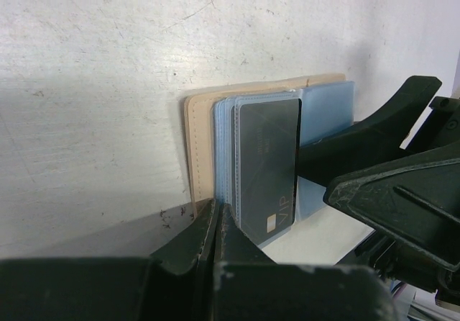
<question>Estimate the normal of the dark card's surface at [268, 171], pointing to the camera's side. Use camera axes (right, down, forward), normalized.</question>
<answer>[0.67, 0.17, -0.72]</answer>
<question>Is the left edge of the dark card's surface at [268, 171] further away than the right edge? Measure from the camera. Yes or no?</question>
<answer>No</answer>
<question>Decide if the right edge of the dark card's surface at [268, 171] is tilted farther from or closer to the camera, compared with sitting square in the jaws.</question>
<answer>Farther</answer>
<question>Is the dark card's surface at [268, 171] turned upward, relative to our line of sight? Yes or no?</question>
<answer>No</answer>
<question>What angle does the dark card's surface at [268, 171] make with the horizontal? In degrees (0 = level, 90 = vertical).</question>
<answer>3°</answer>
